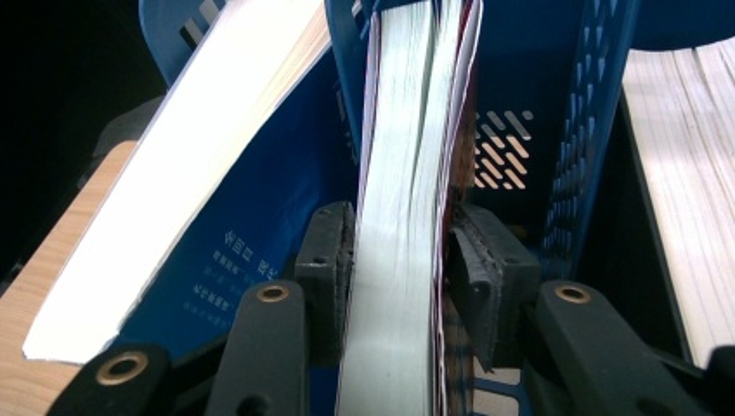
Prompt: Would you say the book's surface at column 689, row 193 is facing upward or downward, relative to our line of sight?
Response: Up.

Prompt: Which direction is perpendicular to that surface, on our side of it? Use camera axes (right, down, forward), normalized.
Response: [-0.23, -0.55, -0.80]

